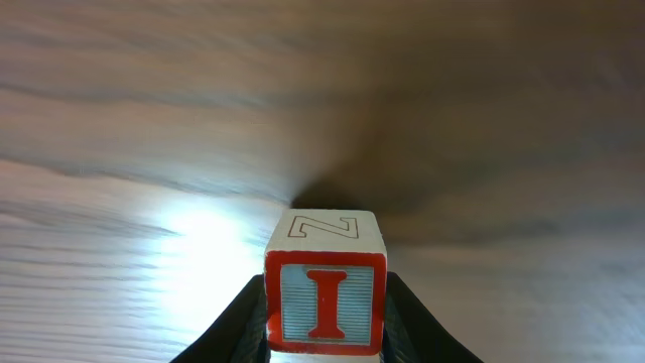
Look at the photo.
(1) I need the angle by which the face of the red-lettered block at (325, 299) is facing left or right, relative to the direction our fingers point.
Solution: 2° left
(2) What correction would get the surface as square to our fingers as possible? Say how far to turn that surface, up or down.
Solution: turn it 15° down
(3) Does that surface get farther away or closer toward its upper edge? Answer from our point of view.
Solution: closer
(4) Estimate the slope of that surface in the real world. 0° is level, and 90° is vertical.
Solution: 4°
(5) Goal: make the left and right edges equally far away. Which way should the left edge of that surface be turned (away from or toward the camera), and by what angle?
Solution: turn it 2° toward the camera
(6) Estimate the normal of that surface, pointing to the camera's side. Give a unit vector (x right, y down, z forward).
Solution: [-0.04, 0.16, -0.99]
